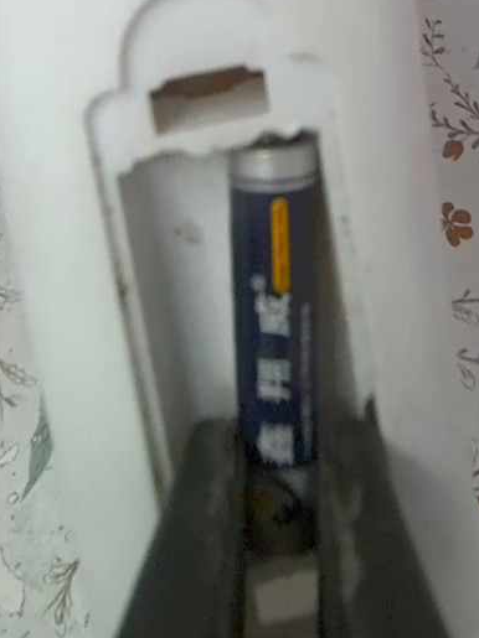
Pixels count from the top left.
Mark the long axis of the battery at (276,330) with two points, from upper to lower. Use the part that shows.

(271,138) and (282,554)

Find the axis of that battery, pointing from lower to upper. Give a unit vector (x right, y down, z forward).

x=-0.04, y=-0.89, z=-0.46

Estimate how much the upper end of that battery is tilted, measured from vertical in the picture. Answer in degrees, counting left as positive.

1

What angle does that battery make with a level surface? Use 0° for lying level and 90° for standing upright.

43°

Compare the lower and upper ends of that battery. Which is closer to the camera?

Upper

